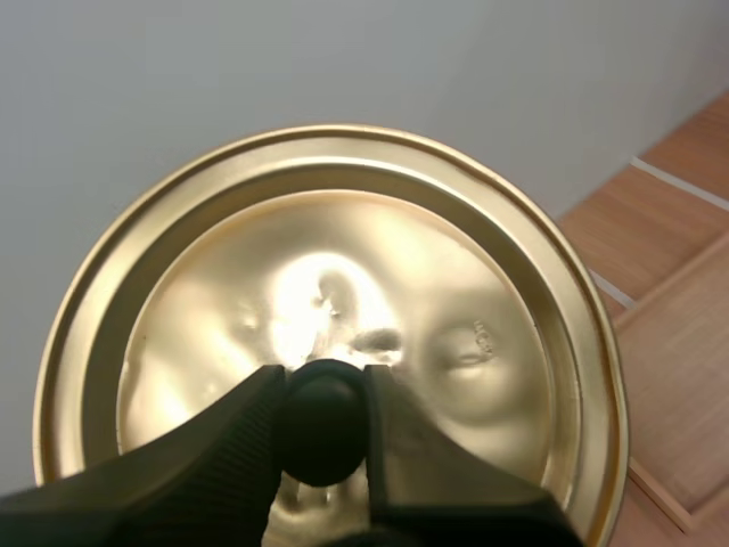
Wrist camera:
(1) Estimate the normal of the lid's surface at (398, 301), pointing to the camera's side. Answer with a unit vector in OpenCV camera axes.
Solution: [-0.06, -0.15, -0.99]
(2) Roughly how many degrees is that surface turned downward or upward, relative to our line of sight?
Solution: 5° up
